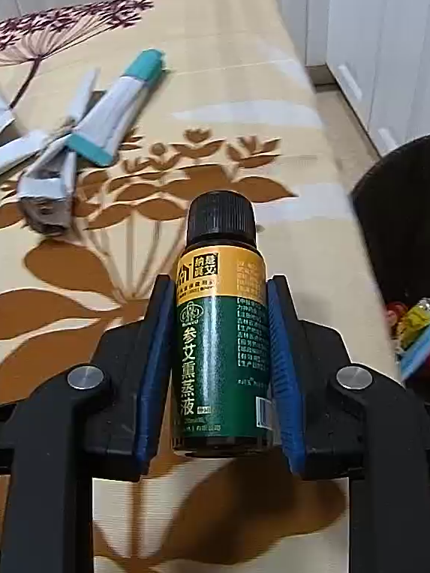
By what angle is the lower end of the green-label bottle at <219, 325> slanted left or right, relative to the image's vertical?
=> right by 1 degree
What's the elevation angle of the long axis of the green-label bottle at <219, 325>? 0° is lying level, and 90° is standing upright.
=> 5 degrees
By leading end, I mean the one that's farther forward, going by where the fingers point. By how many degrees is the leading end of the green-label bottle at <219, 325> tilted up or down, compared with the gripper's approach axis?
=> up by 34 degrees
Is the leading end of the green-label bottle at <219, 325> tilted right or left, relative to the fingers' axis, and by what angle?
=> left by 1 degree
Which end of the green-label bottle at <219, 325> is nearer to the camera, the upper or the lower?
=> the lower end
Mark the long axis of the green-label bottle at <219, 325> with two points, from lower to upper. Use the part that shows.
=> <221, 457> and <218, 191>
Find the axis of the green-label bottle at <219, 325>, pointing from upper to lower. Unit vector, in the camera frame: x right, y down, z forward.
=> [0.00, 0.89, -0.46]
